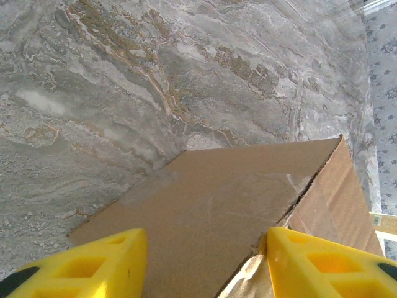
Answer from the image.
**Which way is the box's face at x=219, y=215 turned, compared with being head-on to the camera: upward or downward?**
up

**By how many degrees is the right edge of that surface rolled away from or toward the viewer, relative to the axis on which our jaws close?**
toward by 25°

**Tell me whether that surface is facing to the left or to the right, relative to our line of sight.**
left

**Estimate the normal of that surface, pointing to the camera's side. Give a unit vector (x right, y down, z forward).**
x=-0.43, y=-0.87, z=-0.25

